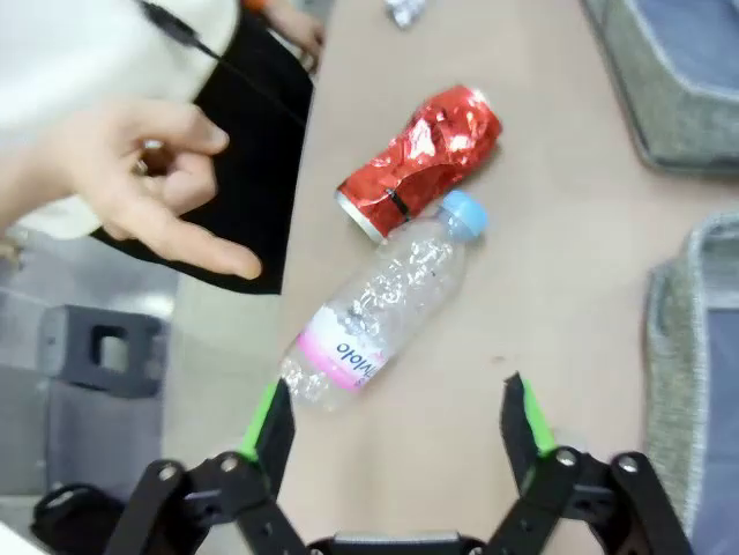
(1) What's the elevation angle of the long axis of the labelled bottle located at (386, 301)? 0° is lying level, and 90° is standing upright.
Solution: 8 degrees.
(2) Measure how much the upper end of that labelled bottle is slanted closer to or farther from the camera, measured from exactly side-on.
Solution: Farther from the camera by 7 degrees.
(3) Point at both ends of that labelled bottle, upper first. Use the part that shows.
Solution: (474, 199) and (297, 402)
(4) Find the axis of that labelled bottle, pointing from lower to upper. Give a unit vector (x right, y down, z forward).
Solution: x=0.66, y=-0.74, z=0.13
